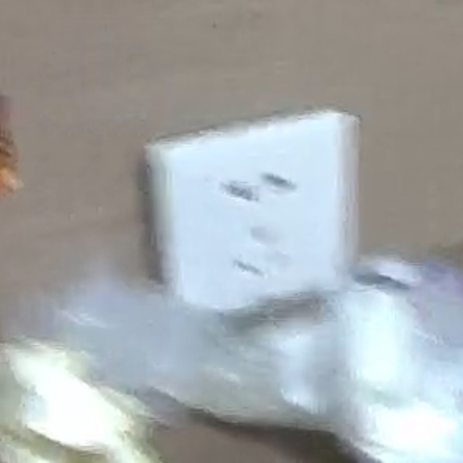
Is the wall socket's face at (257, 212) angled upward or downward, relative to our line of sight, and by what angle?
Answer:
downward by 24 deg
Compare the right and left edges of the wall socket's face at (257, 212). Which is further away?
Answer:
the right edge
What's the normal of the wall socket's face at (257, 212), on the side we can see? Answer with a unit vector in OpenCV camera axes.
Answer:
(0.37, 0.39, -0.85)
